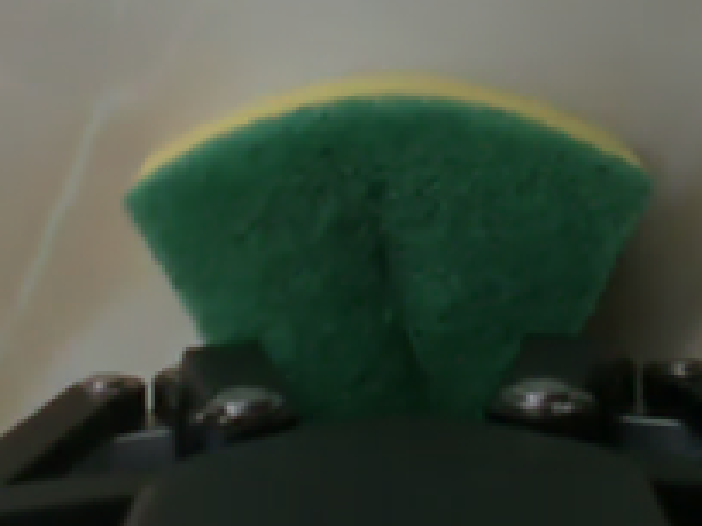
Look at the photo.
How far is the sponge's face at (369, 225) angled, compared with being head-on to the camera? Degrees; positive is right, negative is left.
3
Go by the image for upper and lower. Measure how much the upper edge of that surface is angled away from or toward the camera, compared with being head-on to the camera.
8° away.
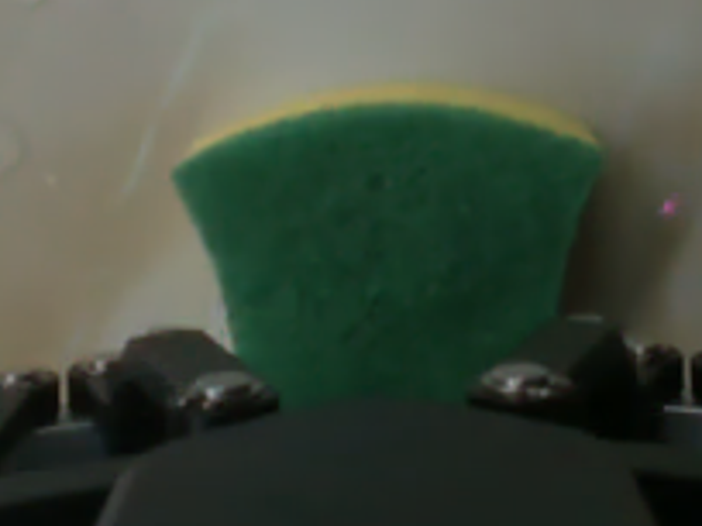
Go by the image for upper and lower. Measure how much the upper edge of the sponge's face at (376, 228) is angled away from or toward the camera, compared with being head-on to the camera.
12° toward.
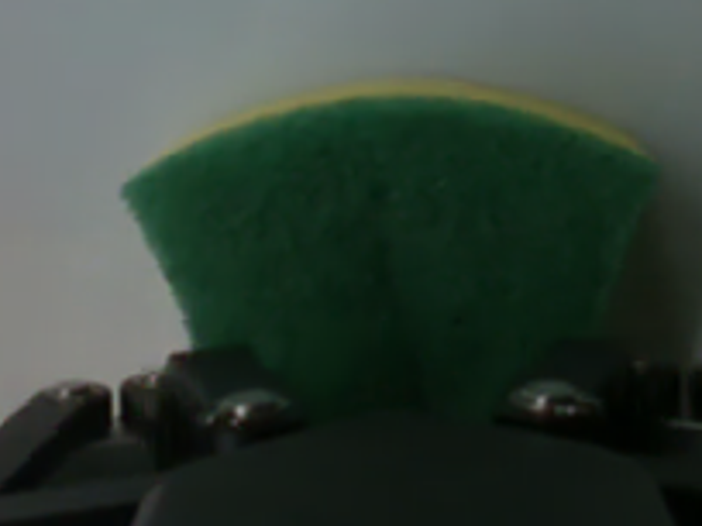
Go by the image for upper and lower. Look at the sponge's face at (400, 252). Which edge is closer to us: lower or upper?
Lower.
